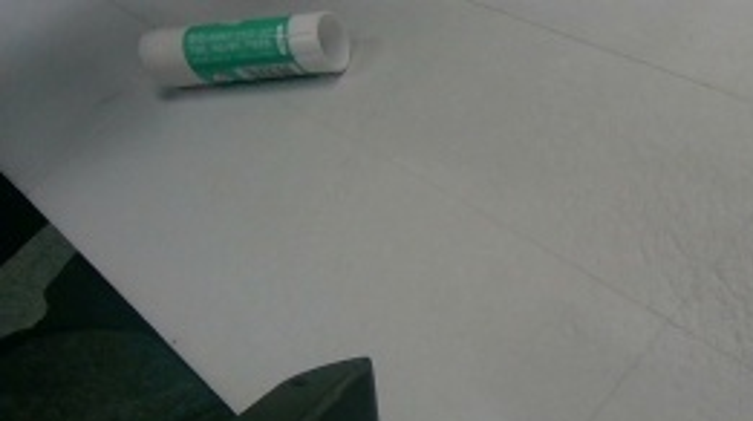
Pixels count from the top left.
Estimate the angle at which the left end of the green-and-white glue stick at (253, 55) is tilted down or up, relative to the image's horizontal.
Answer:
3 deg down
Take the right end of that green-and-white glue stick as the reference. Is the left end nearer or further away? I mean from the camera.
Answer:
further away
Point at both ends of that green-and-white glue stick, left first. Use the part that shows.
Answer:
(141, 61) and (351, 48)
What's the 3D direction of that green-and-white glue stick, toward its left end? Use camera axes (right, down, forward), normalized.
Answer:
(-0.86, 0.03, 0.52)
